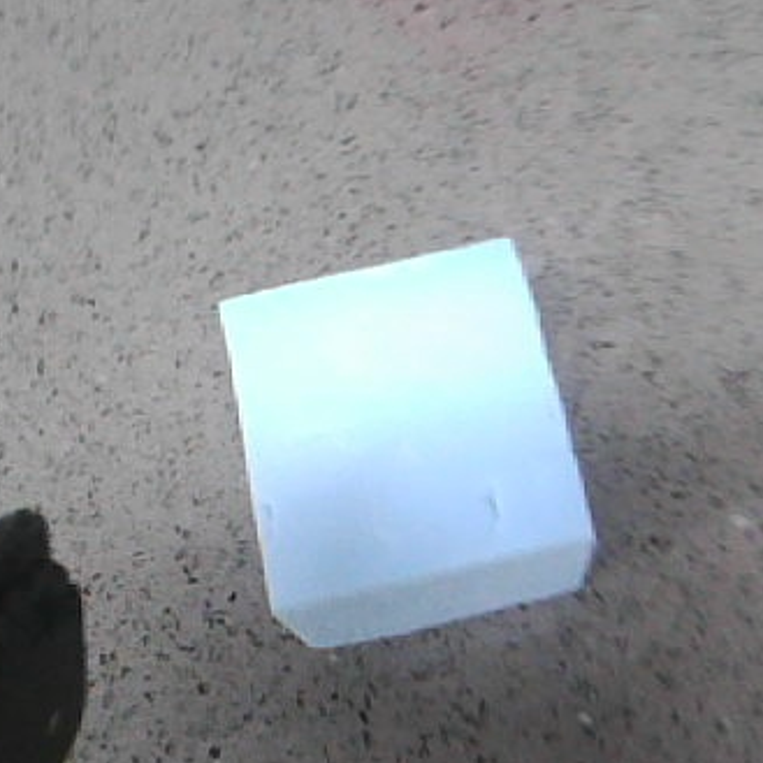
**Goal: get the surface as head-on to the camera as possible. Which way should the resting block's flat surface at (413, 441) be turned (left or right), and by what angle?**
Turn it 5° right.

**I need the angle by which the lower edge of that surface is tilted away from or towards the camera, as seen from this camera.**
18° towards.

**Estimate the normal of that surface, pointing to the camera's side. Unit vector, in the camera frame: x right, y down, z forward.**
(-0.11, -0.36, -0.93)

